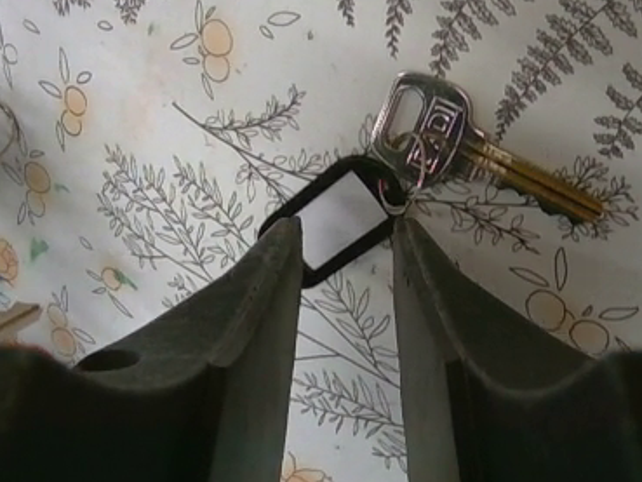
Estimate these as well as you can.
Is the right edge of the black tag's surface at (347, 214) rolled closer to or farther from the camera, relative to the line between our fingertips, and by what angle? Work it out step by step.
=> Normal (right, down, forward): (-0.51, 0.37, -0.77)
Line between the fingertips: (1.00, 0.01, -0.05)
Result: Closer by 28°
